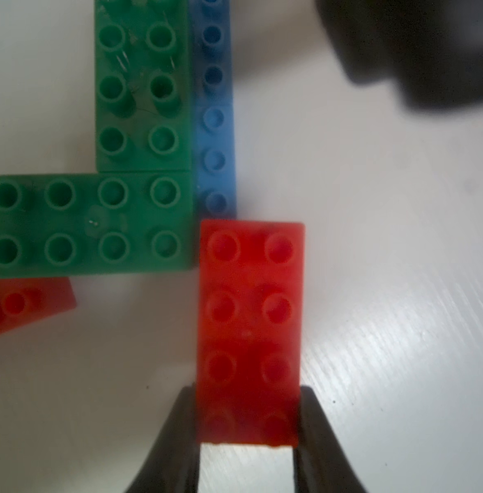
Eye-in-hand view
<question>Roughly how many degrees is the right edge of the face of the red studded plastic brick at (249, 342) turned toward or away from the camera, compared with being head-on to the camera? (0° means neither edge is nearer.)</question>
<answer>away from the camera by 3 deg</answer>
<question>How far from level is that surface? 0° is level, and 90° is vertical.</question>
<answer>2 deg</answer>
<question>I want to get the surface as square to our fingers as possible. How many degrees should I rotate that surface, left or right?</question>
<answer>turn it left by 3 deg</answer>
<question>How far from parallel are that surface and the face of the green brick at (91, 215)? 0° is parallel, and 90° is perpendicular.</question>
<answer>4 deg</answer>
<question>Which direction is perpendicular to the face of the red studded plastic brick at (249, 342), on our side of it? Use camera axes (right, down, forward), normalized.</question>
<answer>x=0.02, y=-0.06, z=-1.00</answer>
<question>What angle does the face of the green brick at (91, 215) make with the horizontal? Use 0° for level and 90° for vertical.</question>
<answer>2 deg</answer>
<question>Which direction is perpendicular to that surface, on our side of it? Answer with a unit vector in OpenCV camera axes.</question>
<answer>x=0.06, y=-0.01, z=-1.00</answer>
